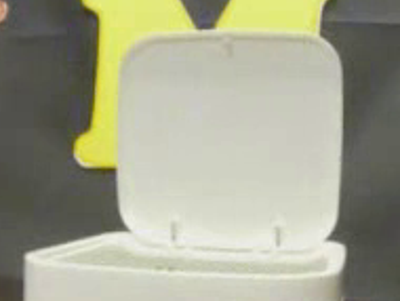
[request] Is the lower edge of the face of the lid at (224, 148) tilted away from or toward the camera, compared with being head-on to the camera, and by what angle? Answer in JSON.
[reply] {"direction": "away", "degrees": 2}
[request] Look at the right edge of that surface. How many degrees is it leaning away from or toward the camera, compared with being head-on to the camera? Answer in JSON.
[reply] {"direction": "toward", "degrees": 13}
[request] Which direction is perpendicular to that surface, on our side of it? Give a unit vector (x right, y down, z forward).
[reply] [-0.25, 0.04, -0.97]
